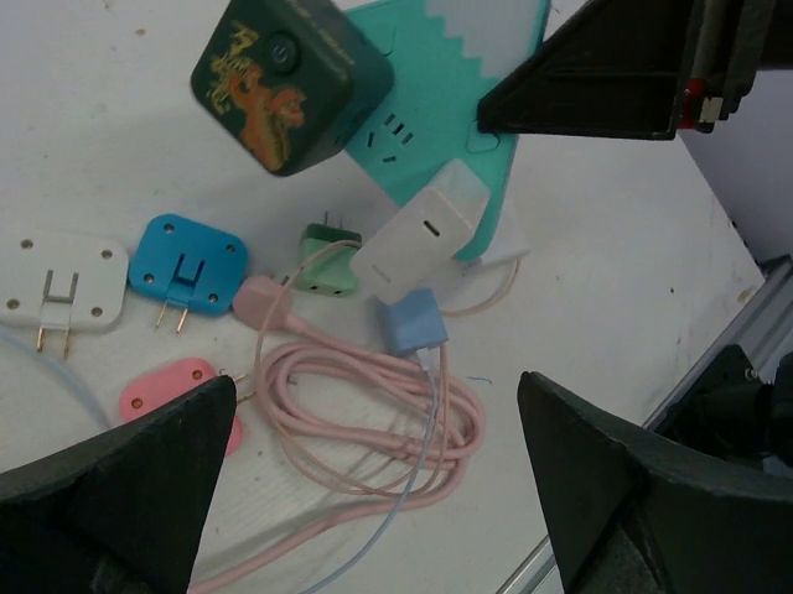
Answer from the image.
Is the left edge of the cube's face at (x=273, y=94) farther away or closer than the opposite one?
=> farther away
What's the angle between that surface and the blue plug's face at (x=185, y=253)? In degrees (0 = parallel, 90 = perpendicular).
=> 53°
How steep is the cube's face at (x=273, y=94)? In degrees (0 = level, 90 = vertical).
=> 53°
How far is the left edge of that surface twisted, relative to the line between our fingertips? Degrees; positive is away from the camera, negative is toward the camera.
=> 14
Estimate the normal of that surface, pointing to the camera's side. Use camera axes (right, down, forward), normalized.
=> [-0.25, 0.37, -0.89]
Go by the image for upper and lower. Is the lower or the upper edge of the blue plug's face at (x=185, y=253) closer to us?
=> lower
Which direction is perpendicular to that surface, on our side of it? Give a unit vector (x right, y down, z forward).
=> [0.40, -0.24, -0.89]
